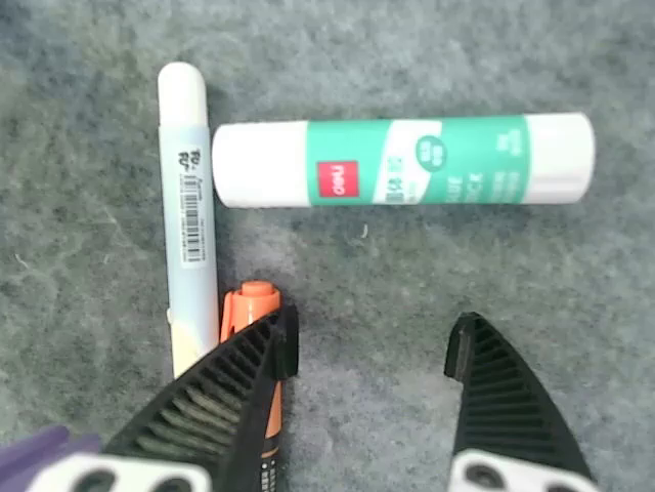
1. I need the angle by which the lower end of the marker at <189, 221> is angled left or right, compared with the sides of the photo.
Right by 3 degrees
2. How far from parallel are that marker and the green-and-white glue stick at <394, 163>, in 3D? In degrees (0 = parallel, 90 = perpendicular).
89 degrees
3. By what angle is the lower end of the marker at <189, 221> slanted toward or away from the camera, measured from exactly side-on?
Away by 5 degrees
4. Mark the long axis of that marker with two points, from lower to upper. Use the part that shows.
<195, 374> and <181, 62>
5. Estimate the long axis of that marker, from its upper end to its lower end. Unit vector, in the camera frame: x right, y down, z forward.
(0.01, 0.99, 0.13)
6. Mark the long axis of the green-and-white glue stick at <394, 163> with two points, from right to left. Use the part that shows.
<594, 158> and <213, 167>
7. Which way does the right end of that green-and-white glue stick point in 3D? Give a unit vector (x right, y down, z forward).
(0.99, 0.00, -0.14)
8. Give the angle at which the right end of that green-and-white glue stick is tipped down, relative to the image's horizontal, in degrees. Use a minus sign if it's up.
-1
